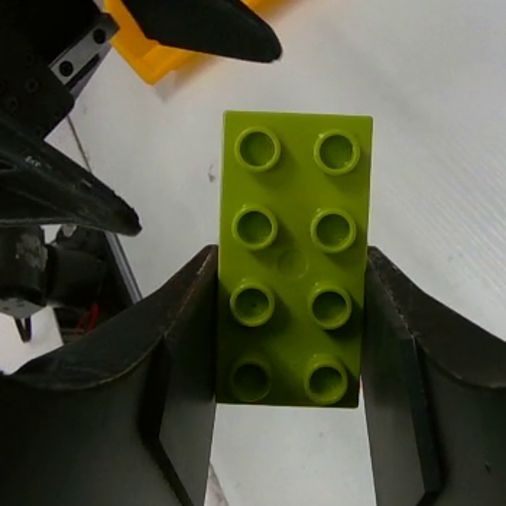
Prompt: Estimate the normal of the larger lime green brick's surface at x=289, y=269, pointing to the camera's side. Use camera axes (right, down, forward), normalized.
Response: x=-0.08, y=0.14, z=-0.99

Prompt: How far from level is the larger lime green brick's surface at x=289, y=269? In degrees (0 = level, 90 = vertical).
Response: 41 degrees.

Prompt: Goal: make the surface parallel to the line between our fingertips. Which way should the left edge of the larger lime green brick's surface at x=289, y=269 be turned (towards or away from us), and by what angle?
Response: 0 degrees.

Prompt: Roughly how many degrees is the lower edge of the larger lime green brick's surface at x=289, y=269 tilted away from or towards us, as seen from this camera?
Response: Away from us by 10 degrees.

